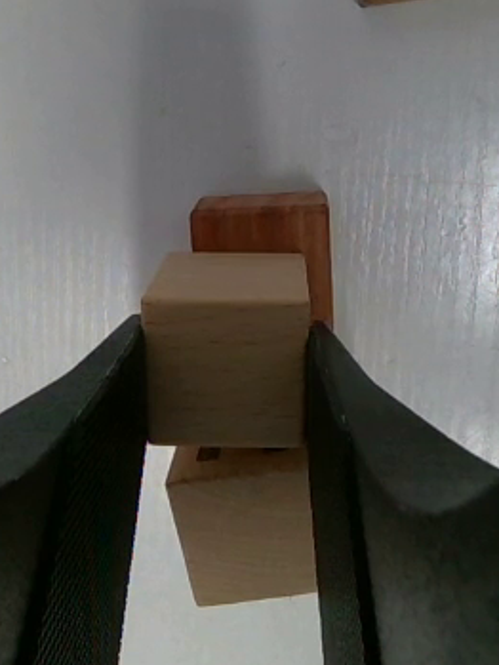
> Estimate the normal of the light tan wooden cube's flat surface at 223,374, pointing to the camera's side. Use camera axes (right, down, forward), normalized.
[-0.04, 0.36, -0.93]
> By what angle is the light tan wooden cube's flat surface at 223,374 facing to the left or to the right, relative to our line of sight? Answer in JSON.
{"direction": "left", "degrees": 4}
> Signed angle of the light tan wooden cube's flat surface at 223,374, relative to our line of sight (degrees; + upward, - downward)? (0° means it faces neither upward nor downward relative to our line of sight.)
-24
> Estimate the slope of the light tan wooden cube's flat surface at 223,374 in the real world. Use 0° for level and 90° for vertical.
3°
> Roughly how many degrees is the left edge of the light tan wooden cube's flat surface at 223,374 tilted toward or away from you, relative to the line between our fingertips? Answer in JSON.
{"direction": "away", "degrees": 1}
